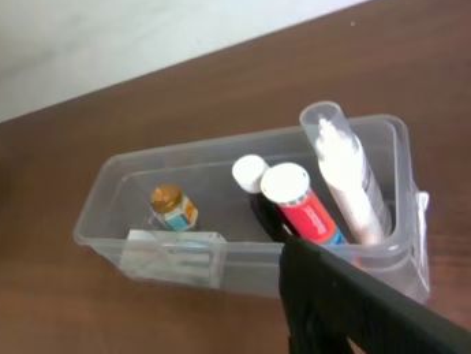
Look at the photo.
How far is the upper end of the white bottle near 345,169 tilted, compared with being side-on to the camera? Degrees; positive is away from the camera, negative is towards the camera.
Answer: -33
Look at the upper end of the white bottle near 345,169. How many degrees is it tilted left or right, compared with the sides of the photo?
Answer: 24 deg left
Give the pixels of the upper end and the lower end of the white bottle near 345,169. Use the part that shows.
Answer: 315,103 and 378,242
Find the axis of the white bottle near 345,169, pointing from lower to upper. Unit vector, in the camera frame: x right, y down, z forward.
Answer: [-0.36, -0.80, -0.49]
